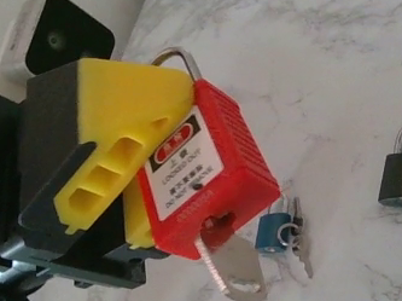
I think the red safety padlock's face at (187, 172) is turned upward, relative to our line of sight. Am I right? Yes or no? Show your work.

Normal (right, down, forward): x=-0.65, y=-0.37, z=-0.66
Result: yes

